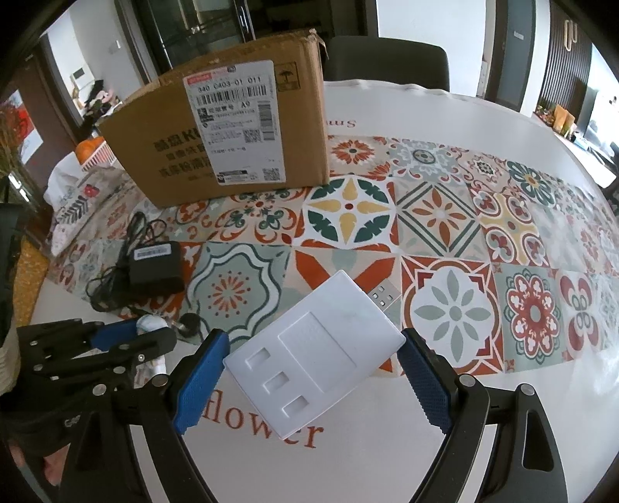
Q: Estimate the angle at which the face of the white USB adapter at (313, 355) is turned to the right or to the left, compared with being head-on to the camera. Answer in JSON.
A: {"direction": "left", "degrees": 3}
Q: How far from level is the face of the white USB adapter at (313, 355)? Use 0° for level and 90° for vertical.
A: 7°
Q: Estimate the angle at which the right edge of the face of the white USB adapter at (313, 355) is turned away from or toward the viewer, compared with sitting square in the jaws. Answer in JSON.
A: {"direction": "toward", "degrees": 4}
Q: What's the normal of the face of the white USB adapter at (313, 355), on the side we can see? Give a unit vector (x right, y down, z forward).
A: x=-0.07, y=-0.46, z=-0.88
